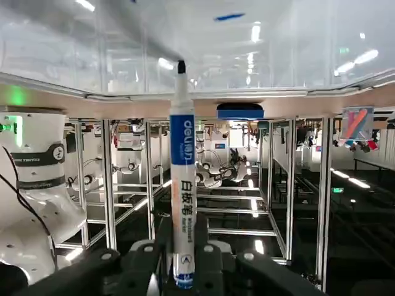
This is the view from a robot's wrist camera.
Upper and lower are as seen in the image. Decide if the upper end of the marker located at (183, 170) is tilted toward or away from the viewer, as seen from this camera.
toward
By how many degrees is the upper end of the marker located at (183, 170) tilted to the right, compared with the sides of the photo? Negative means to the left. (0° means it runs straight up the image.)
-1
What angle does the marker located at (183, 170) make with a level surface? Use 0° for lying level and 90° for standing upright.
88°
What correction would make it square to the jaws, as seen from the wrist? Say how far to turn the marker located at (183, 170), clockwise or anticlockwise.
0°
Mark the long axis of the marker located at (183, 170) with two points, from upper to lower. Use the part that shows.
(181, 60) and (185, 288)
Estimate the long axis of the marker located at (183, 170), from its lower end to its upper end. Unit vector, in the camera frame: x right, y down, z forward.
[-0.01, -0.99, -0.11]
